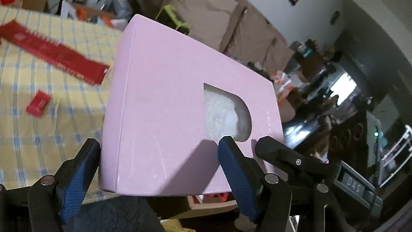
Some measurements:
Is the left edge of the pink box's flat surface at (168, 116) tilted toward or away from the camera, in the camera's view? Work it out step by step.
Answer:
Normal (right, down, forward): (0.69, -0.24, -0.68)
Result: toward
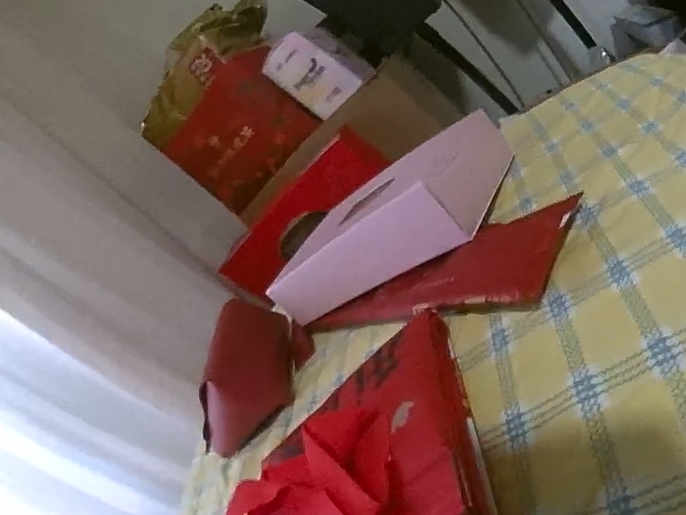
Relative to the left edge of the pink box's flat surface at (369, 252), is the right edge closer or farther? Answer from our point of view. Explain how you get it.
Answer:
Normal (right, down, forward): (-0.45, 0.60, -0.66)
Result: closer
